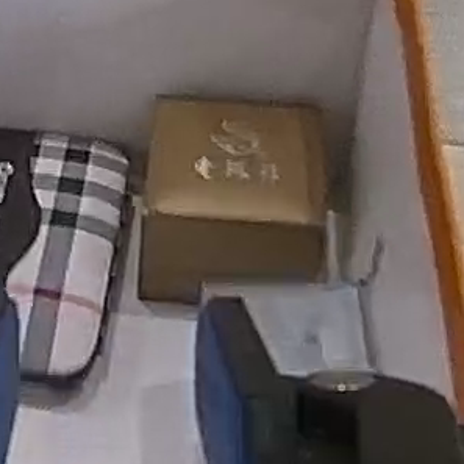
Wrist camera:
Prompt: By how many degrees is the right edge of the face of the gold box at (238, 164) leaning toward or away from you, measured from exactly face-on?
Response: 5 degrees away

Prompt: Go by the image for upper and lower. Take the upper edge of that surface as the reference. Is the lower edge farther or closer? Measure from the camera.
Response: closer

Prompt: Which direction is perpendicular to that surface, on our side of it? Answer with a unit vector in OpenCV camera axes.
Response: [0.06, -0.63, -0.78]

